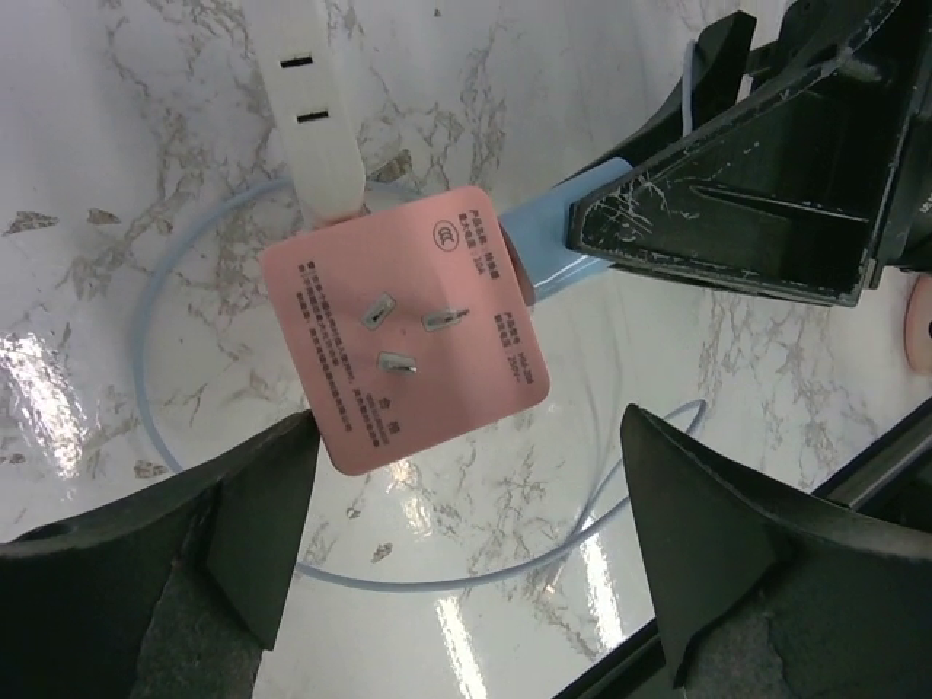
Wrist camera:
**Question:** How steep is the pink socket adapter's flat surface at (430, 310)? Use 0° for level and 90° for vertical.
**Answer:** 18 degrees

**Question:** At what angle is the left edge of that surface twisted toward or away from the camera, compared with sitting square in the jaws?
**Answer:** Toward by 14 degrees

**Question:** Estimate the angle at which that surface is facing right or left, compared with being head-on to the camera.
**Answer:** Right by 9 degrees

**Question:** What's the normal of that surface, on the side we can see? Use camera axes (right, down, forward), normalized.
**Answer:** x=0.22, y=0.00, z=-0.97

